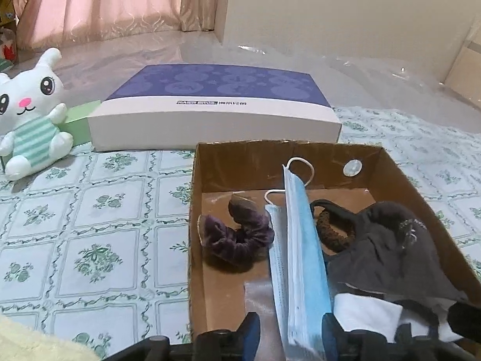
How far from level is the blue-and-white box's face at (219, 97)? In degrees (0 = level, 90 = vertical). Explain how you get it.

Normal (right, down, forward): x=0.05, y=-0.80, z=-0.60
Up: x=0.05, y=-0.81, z=-0.59
Result: 1°.

